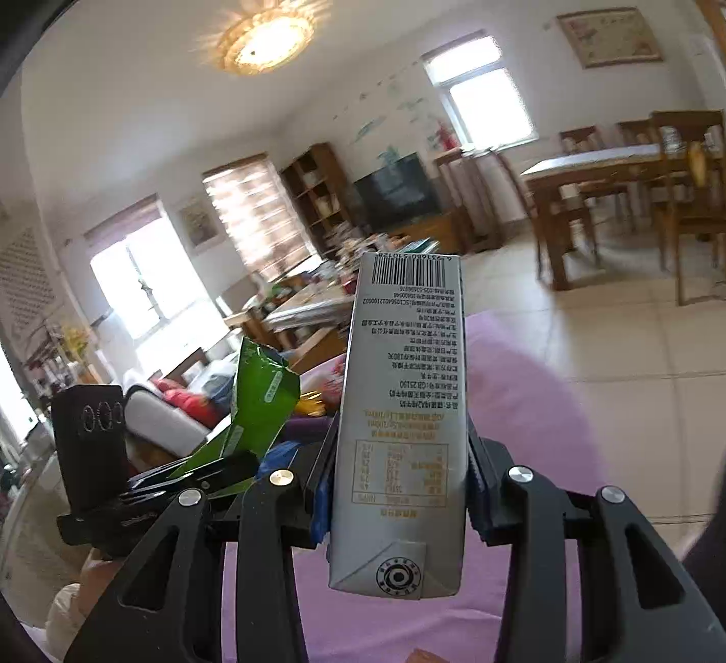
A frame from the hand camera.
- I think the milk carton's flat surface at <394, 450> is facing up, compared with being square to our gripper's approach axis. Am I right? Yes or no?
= yes
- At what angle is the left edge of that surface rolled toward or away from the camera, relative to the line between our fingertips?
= 0 deg
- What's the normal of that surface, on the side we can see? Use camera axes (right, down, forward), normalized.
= x=-0.11, y=-0.49, z=-0.86
